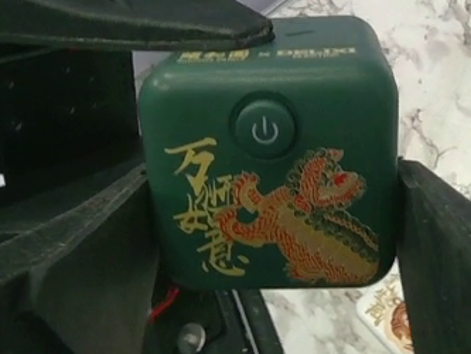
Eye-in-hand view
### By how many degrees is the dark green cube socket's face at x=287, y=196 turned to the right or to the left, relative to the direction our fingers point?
1° to the left

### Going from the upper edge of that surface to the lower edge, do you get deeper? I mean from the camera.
yep

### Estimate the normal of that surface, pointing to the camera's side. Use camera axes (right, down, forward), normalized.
x=-0.13, y=0.42, z=-0.90

